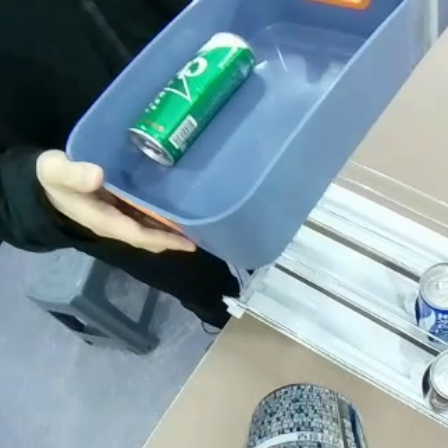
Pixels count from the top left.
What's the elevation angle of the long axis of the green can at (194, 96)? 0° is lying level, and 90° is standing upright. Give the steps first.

Ends: lower (144, 153); upper (246, 42)
Axis, upper to lower (right, down, forward): (-0.60, 0.78, -0.19)
Up: (-0.33, -0.45, -0.83)
Result: 0°

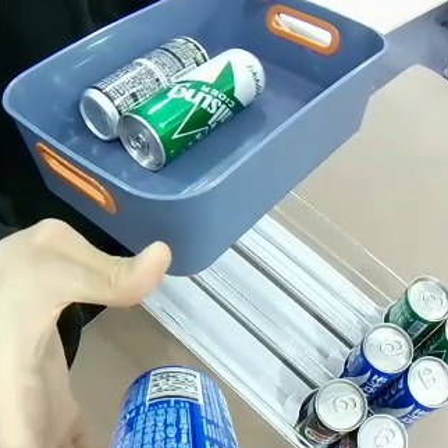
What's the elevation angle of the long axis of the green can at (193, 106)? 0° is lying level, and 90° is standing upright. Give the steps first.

Ends: right (259, 61); left (129, 153)
Axis, left to right (right, down, forward): (0.67, -0.61, 0.43)
Up: (0.03, -0.55, -0.83)
Result: 0°

